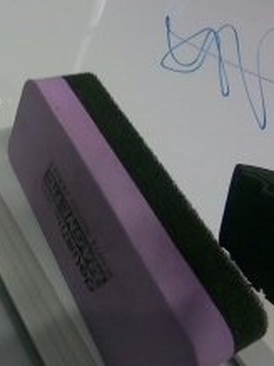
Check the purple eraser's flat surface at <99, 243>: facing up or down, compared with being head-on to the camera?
Down
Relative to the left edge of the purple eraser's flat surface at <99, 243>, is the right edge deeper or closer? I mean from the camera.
Closer
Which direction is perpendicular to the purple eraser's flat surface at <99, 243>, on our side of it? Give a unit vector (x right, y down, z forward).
[-0.72, 0.18, -0.68]
